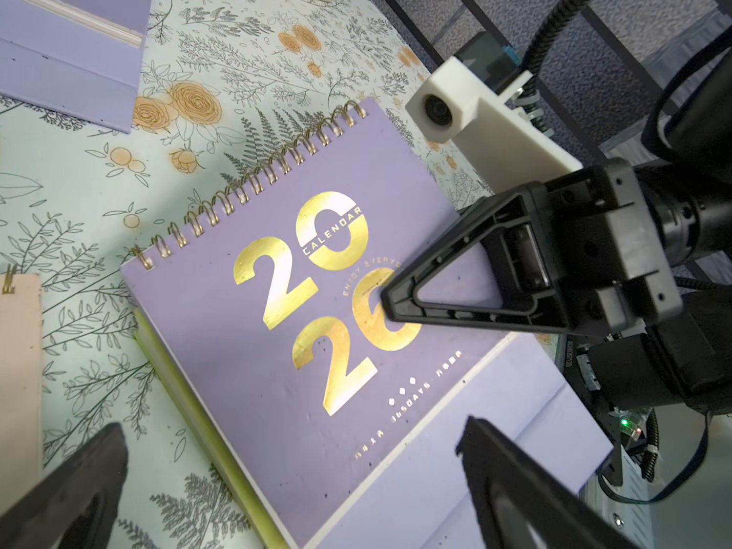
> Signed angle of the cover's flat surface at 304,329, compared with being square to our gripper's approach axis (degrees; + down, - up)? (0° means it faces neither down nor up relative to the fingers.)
-38
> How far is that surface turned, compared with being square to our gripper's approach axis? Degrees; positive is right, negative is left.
14
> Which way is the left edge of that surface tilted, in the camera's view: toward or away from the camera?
Toward the camera
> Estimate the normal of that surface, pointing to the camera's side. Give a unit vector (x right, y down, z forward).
(0.39, -0.10, -0.91)
